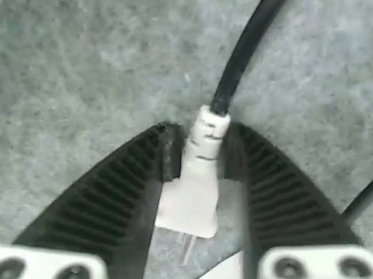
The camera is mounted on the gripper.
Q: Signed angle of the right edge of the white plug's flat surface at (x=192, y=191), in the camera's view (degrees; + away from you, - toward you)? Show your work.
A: Normal (right, down, forward): [-0.11, 0.56, -0.82]
Result: -7
